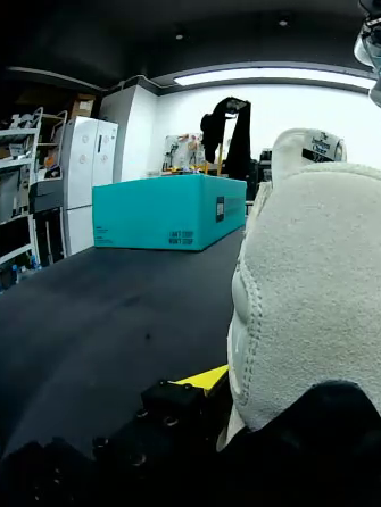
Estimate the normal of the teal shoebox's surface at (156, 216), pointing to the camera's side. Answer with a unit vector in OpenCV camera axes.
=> (-0.41, 0.27, -0.87)
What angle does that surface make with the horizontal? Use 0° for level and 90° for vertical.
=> 89°
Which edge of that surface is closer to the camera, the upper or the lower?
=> Upper
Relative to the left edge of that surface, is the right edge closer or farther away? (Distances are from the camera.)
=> Closer
